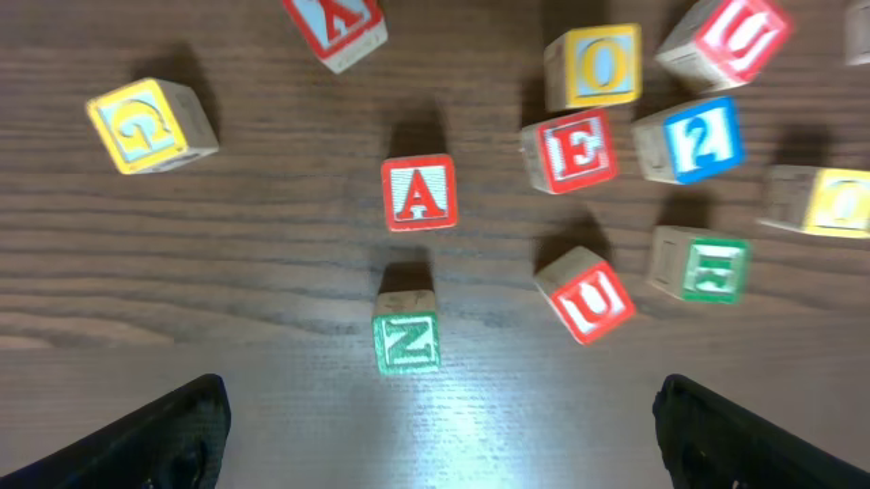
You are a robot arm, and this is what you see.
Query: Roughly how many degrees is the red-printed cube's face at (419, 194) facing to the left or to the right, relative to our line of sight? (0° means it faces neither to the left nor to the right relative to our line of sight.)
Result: 0°.
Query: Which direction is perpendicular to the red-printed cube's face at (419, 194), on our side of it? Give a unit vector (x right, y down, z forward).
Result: x=0.03, y=0.24, z=-0.97
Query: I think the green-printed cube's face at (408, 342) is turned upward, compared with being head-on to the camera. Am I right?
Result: No.
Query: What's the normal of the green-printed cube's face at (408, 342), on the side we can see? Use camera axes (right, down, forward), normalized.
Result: x=0.03, y=0.22, z=-0.98
